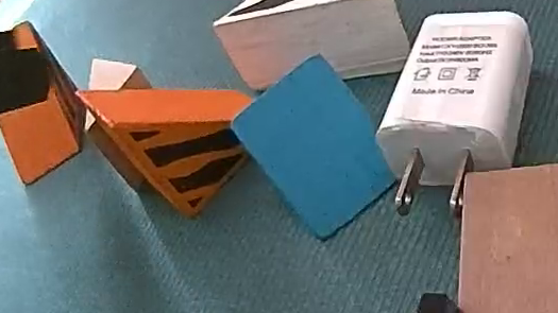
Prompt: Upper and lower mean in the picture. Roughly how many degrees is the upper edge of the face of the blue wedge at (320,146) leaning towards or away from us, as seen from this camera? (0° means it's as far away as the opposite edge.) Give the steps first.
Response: Normal (right, down, forward): [-0.03, -0.10, -1.00]
Result: away by 6 degrees

